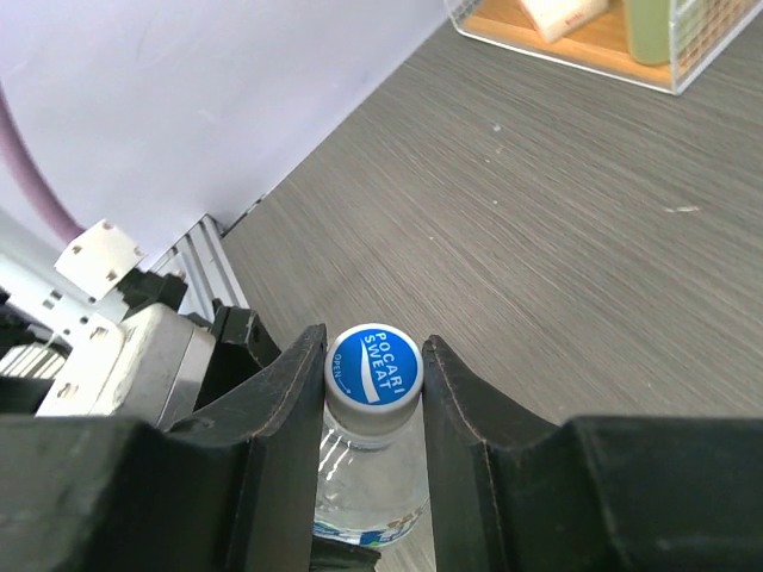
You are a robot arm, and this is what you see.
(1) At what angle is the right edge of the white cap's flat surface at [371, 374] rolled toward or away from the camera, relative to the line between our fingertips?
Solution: 4 deg away from the camera
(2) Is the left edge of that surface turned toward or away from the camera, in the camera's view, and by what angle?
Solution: 4 deg toward the camera
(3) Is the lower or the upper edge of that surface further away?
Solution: the upper edge
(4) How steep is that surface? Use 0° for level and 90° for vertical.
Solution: 35 deg
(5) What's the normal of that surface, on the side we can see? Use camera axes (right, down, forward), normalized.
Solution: (0.08, -0.60, -0.79)
